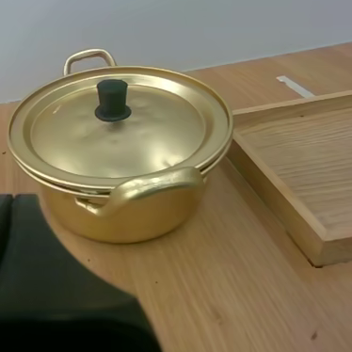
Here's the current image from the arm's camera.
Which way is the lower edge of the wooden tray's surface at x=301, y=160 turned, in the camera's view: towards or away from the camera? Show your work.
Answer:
Normal (right, down, forward): [0.03, -0.76, -0.65]
Result: towards
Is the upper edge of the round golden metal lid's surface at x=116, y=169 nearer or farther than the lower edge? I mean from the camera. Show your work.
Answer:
Normal (right, down, forward): [0.03, -0.76, -0.65]
Result: farther
